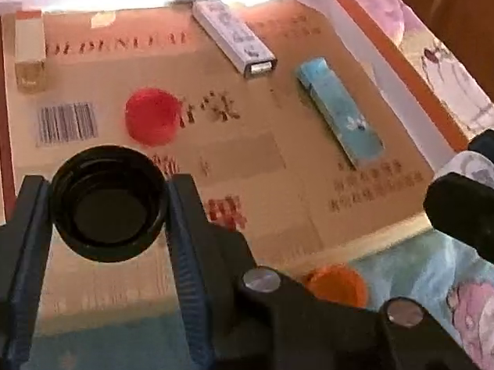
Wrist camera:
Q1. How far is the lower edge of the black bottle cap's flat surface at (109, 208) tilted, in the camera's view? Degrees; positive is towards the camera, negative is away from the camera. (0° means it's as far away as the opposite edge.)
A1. 0

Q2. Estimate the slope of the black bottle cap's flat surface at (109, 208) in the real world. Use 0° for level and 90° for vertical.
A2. 30°

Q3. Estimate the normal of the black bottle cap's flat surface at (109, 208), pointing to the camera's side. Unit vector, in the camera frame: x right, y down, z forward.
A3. [0.29, -0.06, -0.96]

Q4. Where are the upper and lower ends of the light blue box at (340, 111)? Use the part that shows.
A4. (304, 61) and (374, 162)

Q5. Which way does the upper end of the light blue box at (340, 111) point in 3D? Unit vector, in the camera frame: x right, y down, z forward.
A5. [-0.43, -0.82, 0.38]

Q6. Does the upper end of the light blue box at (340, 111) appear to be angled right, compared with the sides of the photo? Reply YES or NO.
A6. NO

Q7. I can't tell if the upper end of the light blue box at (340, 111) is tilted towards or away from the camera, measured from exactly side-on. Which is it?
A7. away

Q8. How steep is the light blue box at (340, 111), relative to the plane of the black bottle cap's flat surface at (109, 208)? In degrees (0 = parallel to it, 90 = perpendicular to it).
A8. 26°

